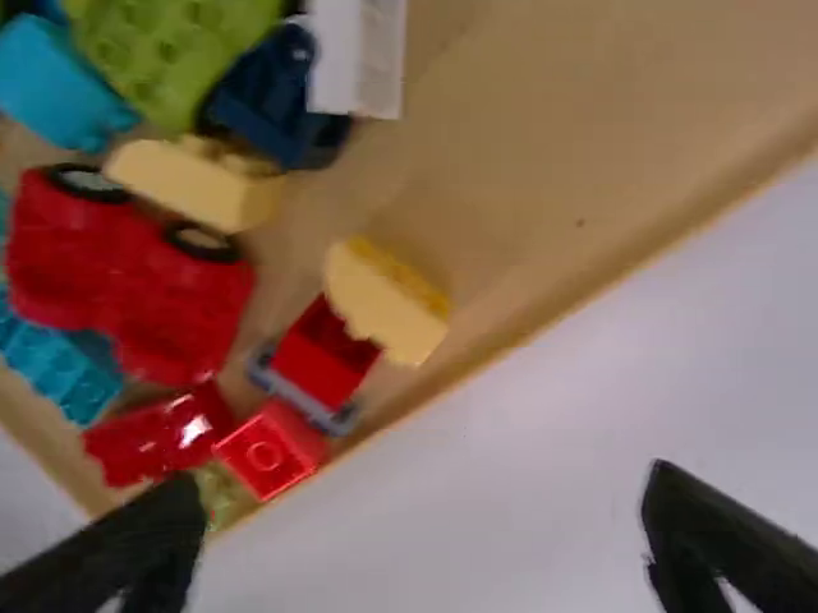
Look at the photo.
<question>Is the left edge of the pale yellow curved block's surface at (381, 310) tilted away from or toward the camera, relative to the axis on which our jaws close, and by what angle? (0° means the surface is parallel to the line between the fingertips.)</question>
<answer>8 degrees away.</answer>
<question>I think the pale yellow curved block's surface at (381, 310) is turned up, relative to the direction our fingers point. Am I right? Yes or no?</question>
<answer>Yes.</answer>
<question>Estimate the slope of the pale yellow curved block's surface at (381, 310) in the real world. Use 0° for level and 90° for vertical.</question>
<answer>2 degrees.</answer>
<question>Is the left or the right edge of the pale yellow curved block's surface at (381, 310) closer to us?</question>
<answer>Right.</answer>
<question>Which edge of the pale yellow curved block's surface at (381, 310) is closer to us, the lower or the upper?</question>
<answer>Upper.</answer>
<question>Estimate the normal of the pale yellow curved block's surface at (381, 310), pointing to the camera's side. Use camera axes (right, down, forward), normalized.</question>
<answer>[-0.15, 0.29, -0.95]</answer>
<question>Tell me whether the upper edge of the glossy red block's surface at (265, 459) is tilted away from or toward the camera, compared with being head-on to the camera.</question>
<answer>Toward.</answer>
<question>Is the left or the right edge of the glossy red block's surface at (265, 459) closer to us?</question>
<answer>Right.</answer>
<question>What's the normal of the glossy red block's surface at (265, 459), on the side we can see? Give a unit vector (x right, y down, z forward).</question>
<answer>[-0.11, 0.26, -0.96]</answer>
